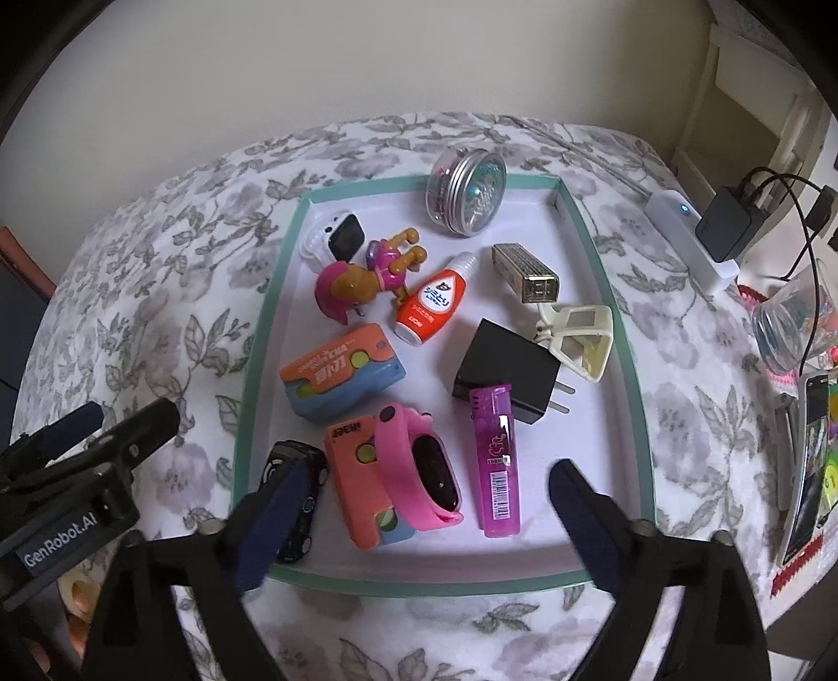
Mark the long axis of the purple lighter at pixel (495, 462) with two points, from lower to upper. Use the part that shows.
(500, 538) and (488, 385)
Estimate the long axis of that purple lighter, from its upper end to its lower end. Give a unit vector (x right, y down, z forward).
(0.11, 0.99, -0.12)
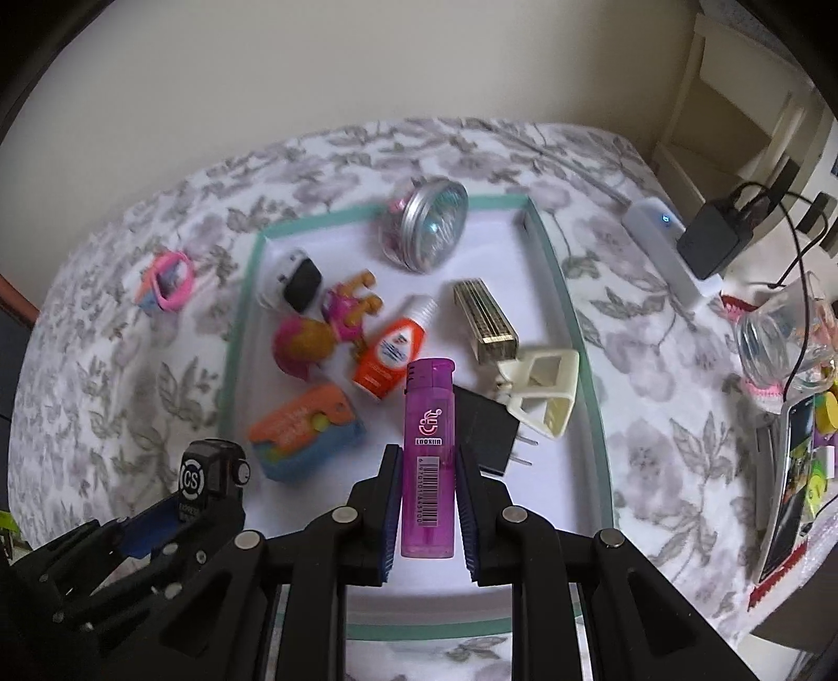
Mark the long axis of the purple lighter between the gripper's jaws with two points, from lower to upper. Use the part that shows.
(427, 558) and (427, 358)
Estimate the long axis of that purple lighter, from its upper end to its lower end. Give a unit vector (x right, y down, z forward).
(-0.01, 0.89, -0.46)
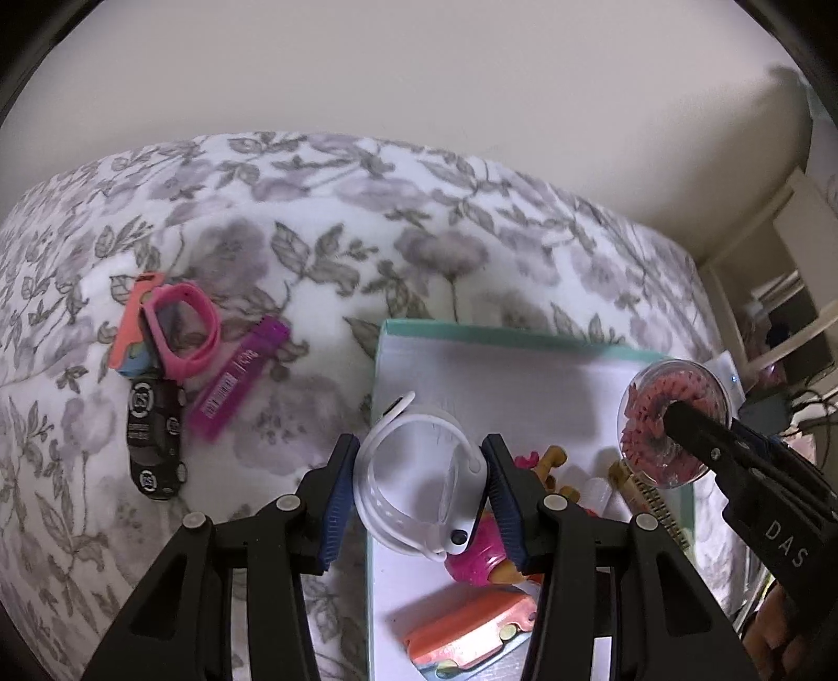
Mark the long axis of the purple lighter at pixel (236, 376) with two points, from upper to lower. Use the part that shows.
(278, 320) and (198, 434)
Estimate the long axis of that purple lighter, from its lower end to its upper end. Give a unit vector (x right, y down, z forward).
(0.45, -0.76, 0.47)
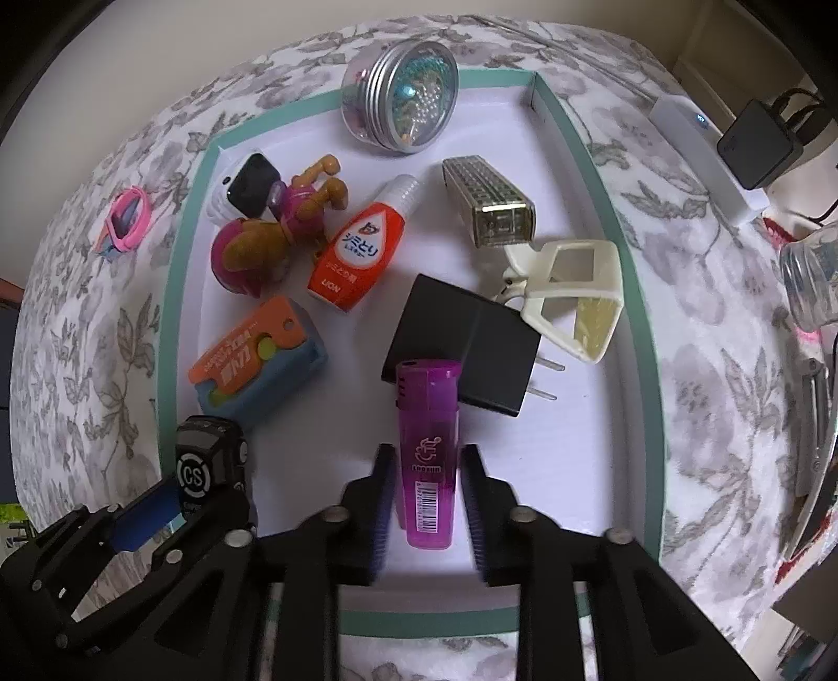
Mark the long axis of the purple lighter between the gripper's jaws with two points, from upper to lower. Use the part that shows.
(430, 359) and (426, 550)
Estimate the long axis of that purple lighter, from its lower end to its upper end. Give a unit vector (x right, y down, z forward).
(0.01, -0.98, -0.18)
